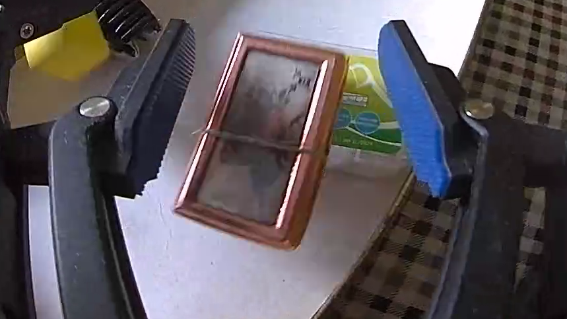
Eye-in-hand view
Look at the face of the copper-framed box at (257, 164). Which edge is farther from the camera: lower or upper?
lower
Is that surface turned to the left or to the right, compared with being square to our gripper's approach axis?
left
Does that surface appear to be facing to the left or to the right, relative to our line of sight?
left
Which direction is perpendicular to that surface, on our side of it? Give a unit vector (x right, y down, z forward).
x=-0.16, y=0.33, z=-0.93
